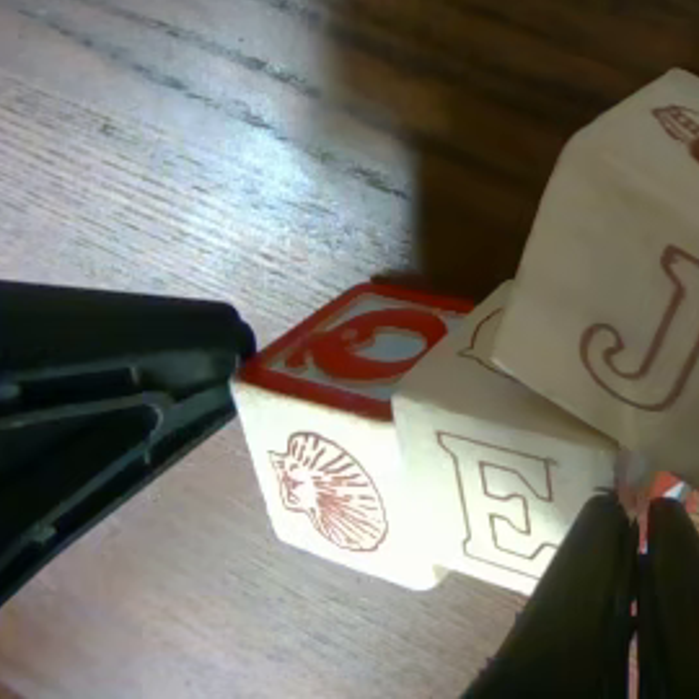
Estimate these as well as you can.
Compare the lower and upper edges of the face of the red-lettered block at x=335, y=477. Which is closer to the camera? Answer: upper
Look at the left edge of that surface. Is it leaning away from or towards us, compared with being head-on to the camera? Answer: away
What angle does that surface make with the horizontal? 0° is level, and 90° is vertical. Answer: 3°
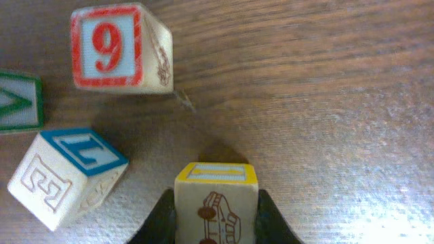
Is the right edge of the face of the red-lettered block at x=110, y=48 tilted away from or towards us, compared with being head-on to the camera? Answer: towards
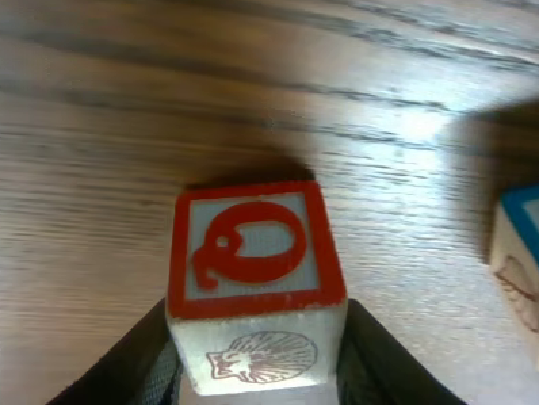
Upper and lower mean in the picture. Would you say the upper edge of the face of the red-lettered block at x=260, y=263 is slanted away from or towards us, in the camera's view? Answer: away
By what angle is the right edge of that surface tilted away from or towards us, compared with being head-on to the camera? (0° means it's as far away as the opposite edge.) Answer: towards by 4°
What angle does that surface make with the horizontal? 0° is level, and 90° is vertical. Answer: 81°
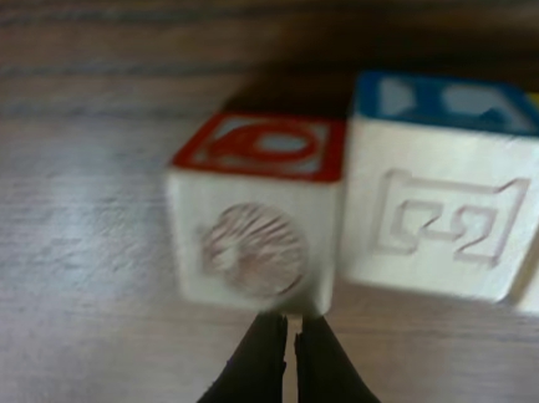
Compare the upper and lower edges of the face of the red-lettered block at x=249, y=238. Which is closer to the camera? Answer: upper
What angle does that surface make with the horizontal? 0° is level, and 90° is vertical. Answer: 1°
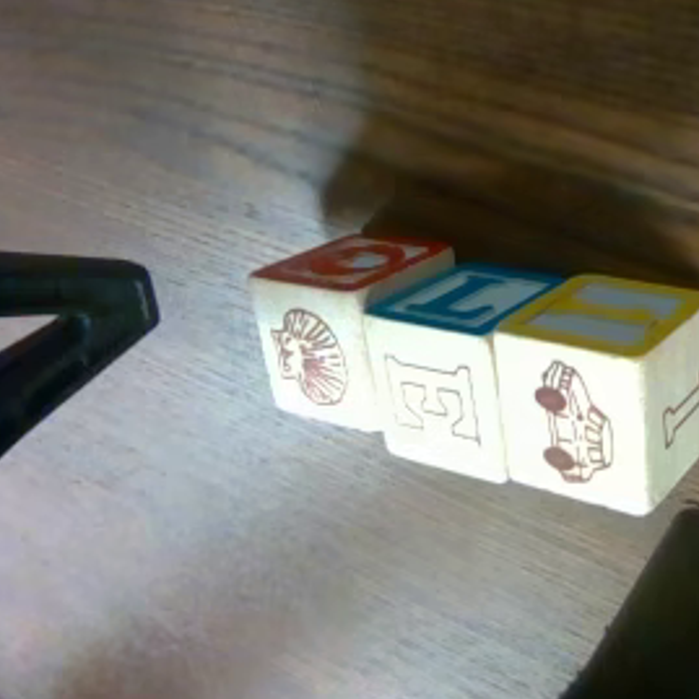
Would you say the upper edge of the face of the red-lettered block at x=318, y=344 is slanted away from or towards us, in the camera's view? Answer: towards
